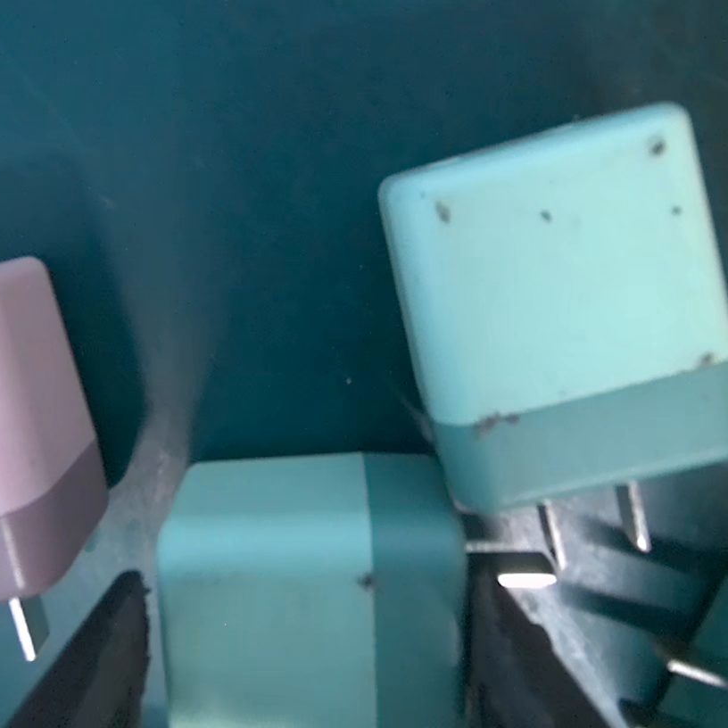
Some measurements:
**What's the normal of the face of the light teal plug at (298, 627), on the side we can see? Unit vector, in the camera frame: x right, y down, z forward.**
x=0.03, y=0.27, z=-0.96

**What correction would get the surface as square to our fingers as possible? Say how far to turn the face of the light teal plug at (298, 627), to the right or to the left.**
turn it to the right by 4°

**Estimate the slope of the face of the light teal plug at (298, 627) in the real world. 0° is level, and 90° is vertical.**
6°

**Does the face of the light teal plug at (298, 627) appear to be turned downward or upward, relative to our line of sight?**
downward

